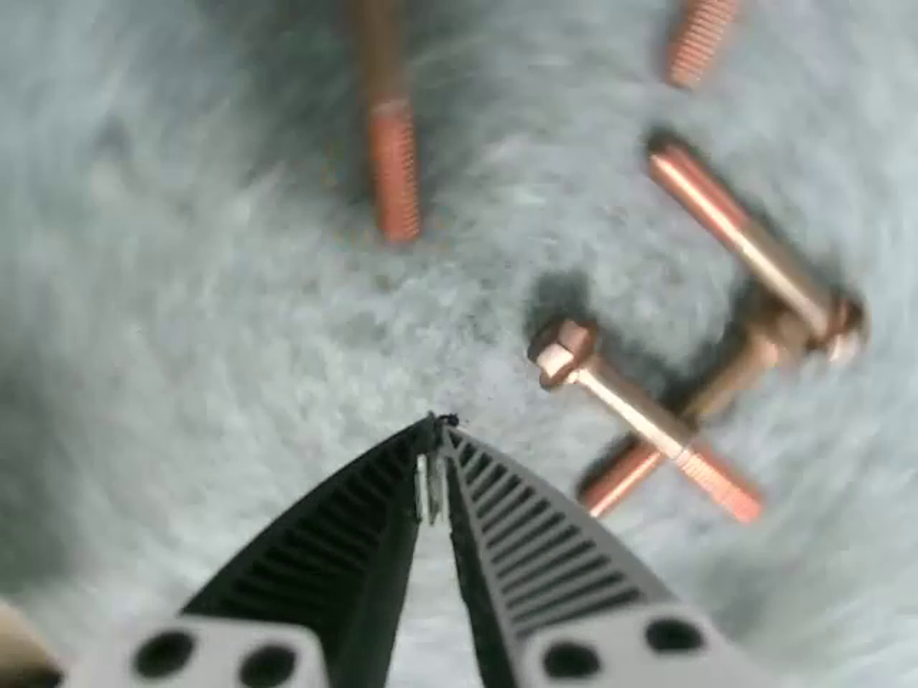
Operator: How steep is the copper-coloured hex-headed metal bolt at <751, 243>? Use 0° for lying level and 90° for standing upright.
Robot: 5°.
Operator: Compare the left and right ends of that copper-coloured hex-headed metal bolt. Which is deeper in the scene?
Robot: The right end.
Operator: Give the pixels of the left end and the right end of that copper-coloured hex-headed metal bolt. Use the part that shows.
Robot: <649, 146> and <862, 349>
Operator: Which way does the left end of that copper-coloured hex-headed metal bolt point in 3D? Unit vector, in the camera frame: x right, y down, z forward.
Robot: (-0.77, -0.58, -0.27)
